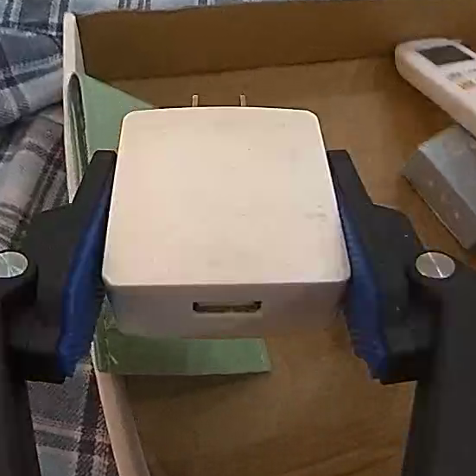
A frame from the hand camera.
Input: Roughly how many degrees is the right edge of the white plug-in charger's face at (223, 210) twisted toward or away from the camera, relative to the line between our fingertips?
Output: 0 deg.
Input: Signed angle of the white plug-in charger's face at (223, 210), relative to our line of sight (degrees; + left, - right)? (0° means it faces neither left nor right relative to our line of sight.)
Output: -1
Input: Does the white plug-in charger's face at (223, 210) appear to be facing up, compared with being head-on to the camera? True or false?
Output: True.
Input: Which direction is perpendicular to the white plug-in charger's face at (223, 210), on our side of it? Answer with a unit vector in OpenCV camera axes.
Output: (0.04, -0.59, -0.81)
